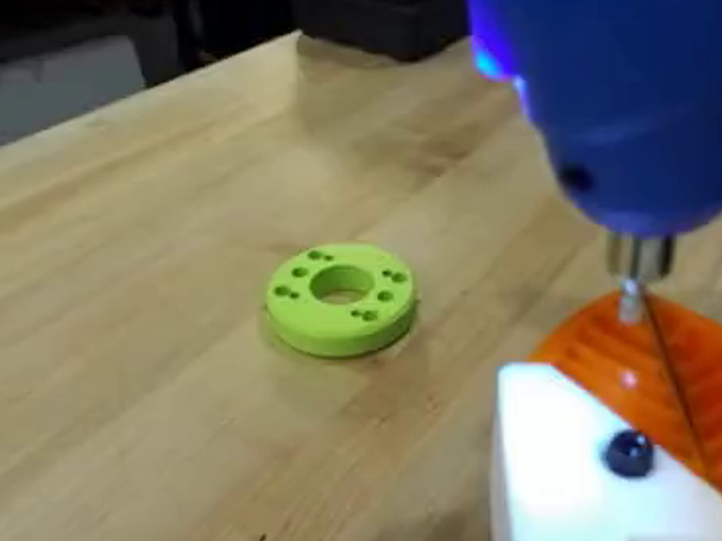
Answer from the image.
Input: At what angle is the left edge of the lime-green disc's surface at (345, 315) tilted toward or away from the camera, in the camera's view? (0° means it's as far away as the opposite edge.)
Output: 7 degrees away from the camera.
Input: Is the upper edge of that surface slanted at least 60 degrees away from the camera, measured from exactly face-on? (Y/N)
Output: N
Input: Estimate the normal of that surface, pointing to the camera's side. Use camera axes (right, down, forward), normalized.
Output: x=-0.06, y=-0.79, z=-0.61
